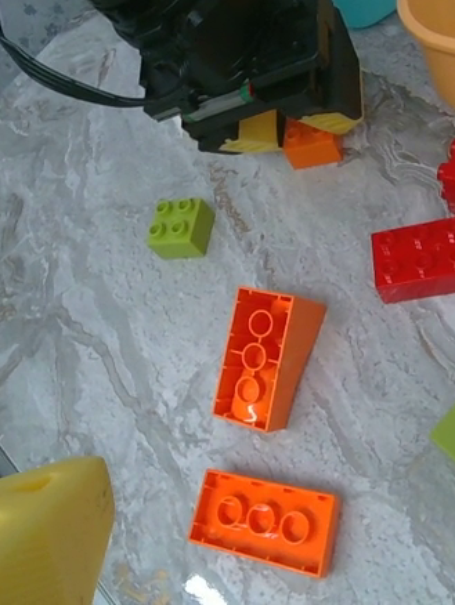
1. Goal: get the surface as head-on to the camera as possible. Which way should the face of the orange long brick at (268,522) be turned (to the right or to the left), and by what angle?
turn it 24 deg to the right
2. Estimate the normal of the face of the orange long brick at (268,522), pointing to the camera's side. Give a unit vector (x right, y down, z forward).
(-0.47, -0.38, -0.80)
